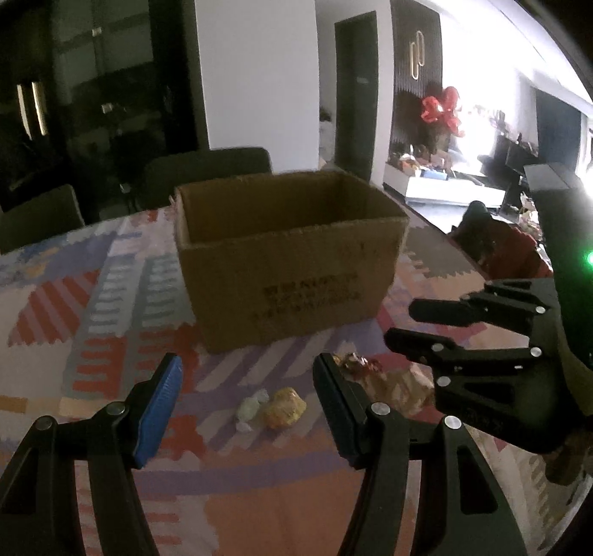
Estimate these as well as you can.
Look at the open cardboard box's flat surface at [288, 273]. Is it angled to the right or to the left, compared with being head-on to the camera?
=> To the right.
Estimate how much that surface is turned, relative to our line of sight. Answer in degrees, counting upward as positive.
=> -42
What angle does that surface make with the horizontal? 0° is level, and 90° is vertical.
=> 89°.
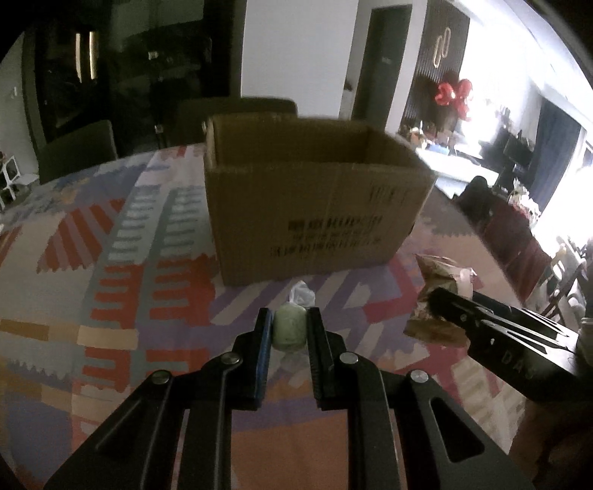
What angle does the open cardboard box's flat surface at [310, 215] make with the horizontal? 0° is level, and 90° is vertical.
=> 89°.
